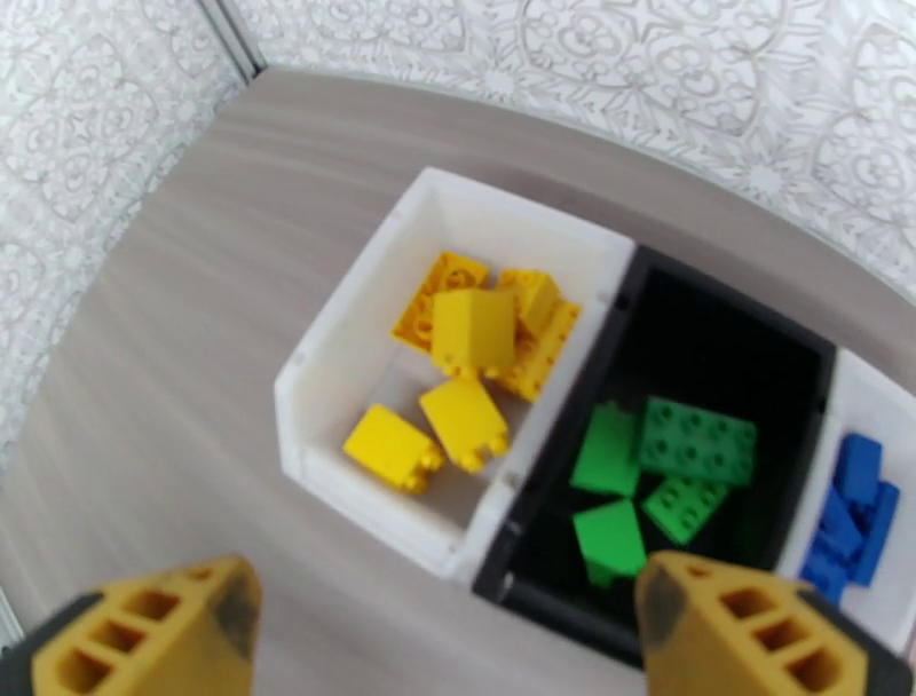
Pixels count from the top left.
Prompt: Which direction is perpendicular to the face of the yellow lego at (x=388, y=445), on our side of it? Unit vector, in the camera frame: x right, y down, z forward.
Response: (-0.16, -0.36, -0.92)

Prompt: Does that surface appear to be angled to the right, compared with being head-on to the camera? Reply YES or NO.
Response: NO

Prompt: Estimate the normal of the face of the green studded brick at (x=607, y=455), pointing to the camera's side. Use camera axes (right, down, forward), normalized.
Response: (-0.17, -0.37, -0.92)

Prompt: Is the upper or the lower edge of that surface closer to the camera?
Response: lower

